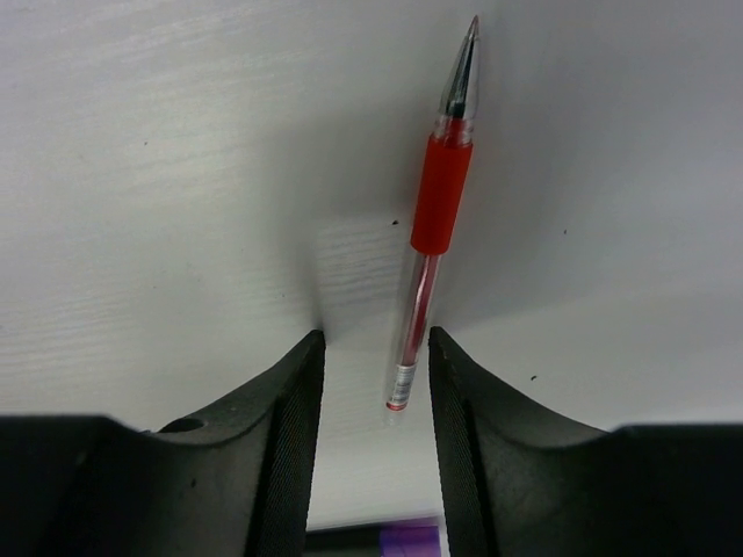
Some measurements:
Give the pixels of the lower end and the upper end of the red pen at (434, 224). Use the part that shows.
(395, 411) and (475, 16)
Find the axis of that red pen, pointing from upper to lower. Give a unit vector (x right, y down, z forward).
(-0.08, 0.75, 0.66)
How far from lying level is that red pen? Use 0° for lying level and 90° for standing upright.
2°
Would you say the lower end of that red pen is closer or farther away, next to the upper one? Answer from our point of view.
Farther away
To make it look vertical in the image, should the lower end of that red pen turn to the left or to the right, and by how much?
Turn it 11° to the right
